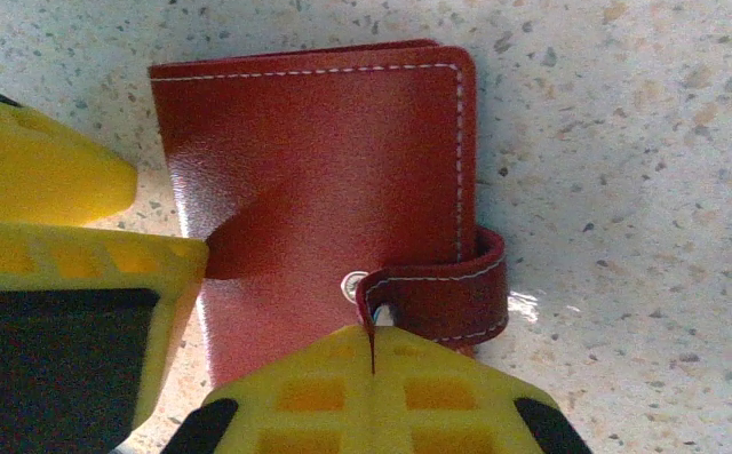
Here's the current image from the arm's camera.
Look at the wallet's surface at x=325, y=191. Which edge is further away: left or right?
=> left
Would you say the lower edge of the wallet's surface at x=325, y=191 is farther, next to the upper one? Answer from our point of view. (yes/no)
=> yes
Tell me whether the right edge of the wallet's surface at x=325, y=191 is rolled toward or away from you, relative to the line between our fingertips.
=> toward
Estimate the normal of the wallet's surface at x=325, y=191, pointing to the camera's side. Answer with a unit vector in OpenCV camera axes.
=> x=-0.27, y=0.38, z=-0.88
